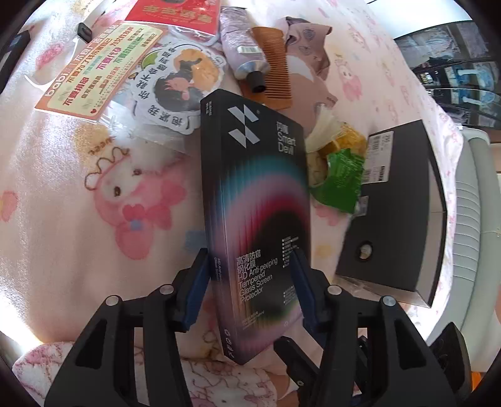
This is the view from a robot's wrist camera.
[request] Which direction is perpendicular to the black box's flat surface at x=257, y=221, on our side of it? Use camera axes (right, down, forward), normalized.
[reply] (0.69, -0.02, -0.73)
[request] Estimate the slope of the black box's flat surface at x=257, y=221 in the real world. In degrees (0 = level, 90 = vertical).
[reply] 12°
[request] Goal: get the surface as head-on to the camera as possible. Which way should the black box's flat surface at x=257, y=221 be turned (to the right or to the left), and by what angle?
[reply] Turn it to the left by 46°
